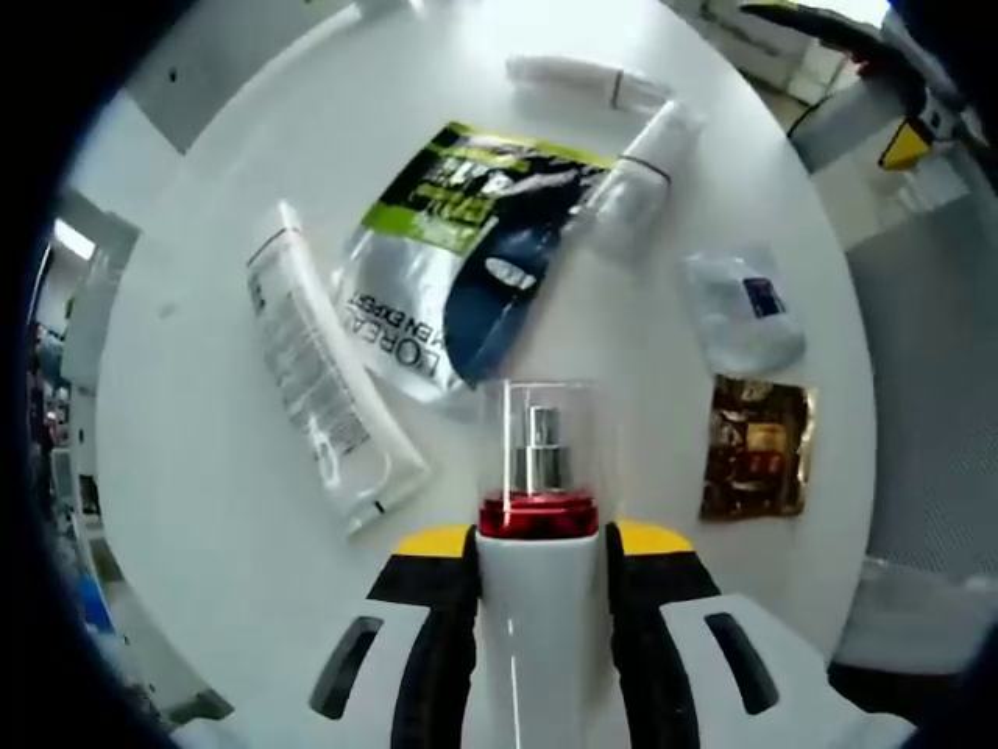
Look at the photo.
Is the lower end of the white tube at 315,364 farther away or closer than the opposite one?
closer
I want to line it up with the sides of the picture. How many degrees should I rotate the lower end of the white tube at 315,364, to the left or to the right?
turn it to the left by 24°
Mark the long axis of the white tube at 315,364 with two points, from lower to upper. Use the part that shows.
395,507 and 265,209
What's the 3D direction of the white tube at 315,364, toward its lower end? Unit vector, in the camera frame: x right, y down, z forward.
(0.55, 0.82, -0.12)
